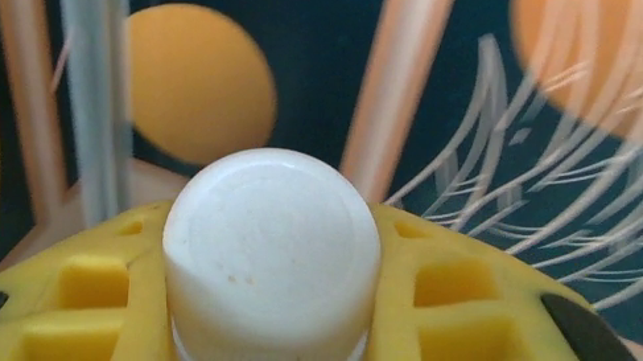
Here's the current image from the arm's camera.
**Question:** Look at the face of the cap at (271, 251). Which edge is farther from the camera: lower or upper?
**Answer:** the upper edge

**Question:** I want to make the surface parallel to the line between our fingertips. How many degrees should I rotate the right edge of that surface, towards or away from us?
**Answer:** turn it 1 degree away from us

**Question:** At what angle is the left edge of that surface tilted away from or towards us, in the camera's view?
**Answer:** 1 degree towards us

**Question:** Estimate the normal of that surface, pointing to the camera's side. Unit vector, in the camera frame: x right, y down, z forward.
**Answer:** (0.09, -0.58, -0.81)

